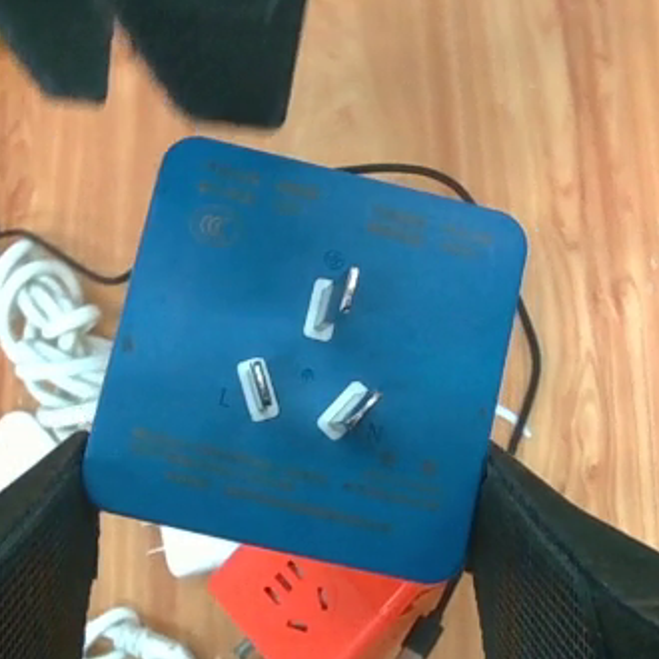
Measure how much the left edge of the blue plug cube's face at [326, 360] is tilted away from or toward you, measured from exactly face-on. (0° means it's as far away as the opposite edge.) toward by 3 degrees
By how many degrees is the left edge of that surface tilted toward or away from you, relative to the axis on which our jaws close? toward by 2 degrees
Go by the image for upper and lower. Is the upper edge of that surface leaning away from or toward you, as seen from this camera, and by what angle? away by 6 degrees
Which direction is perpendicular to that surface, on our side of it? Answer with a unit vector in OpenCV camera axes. [0.06, -0.14, -0.99]
